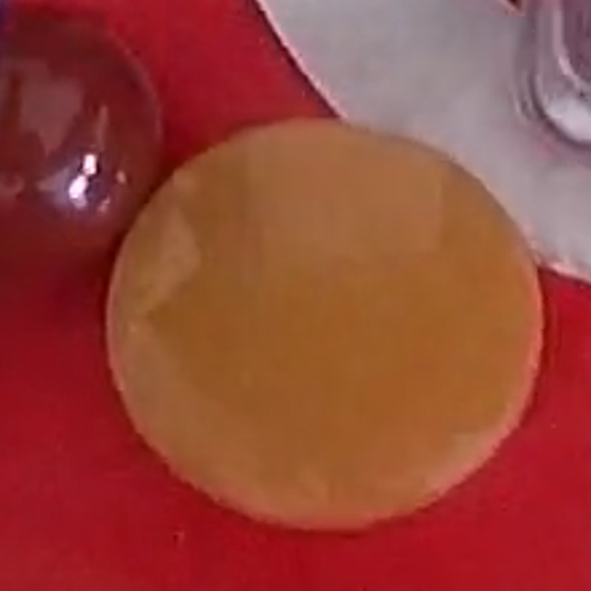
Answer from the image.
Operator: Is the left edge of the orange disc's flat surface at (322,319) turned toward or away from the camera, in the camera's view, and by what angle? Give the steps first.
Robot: Normal (right, down, forward): (-0.10, 0.10, -0.99)
Result: away by 5 degrees
